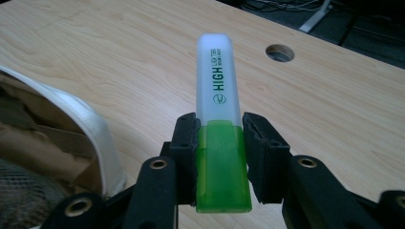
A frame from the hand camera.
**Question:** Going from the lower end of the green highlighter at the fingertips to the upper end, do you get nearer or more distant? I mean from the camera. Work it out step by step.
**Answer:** Ends: upper x=215, y=33; lower x=221, y=212
Axis, lower to upper (right, down, forward): x=0.01, y=-0.85, z=0.53
Result: more distant

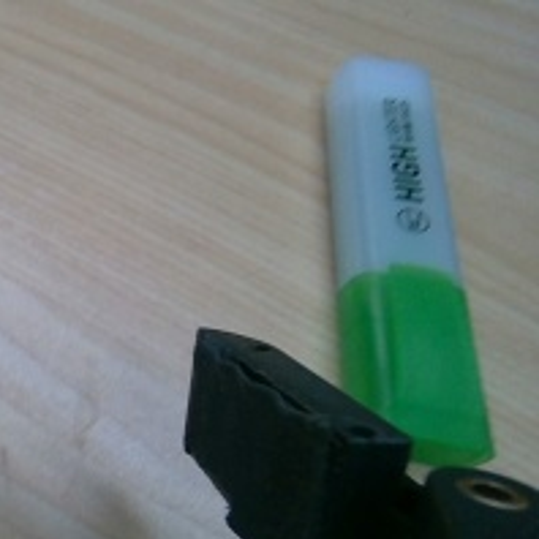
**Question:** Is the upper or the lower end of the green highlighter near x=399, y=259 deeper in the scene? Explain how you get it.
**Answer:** Ends: upper x=376, y=51; lower x=421, y=463
Axis, lower to upper (right, down, forward): x=0.00, y=-0.80, z=0.60
Result: upper

